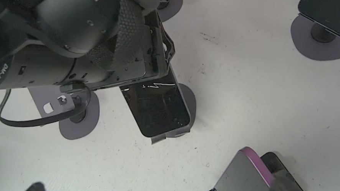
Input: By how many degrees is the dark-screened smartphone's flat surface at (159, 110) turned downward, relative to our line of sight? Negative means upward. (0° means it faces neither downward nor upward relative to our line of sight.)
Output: 35
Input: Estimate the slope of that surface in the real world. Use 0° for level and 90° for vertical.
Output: 54°
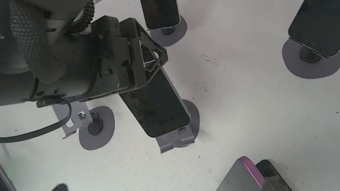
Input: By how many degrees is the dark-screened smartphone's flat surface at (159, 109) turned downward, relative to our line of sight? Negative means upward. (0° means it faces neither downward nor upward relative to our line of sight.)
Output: 39
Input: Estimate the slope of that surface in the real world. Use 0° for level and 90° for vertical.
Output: 60°
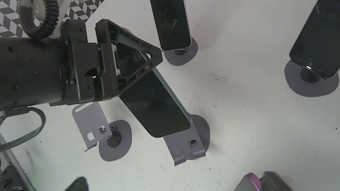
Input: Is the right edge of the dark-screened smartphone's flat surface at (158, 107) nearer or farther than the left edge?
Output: nearer
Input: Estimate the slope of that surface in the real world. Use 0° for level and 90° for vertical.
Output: 64°
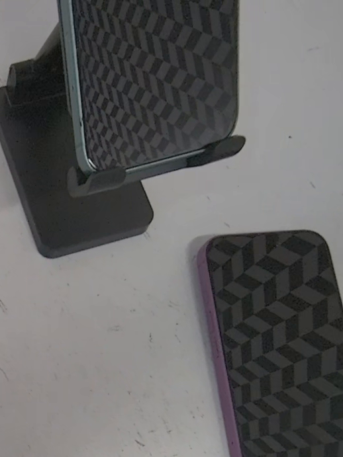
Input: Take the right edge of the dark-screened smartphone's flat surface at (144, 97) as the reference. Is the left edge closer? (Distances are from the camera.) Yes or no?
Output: yes
